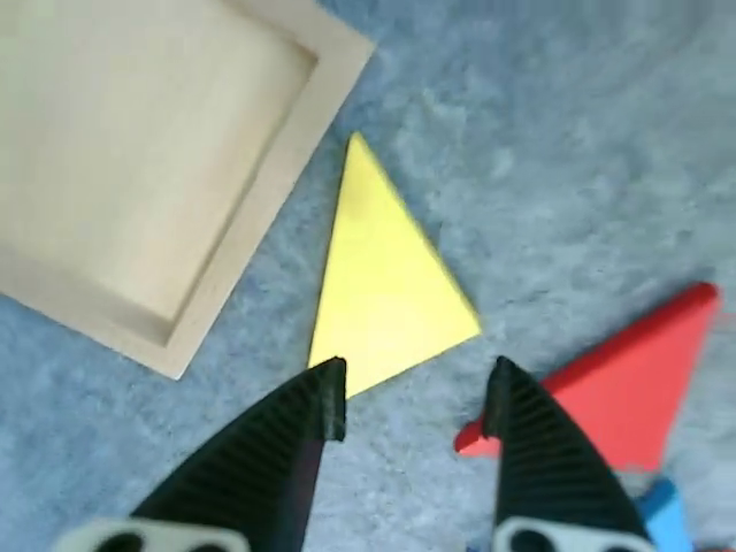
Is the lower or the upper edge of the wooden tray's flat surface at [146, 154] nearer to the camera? Upper.
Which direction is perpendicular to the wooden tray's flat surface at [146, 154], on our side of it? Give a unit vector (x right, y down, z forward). x=-0.07, y=0.41, z=-0.91
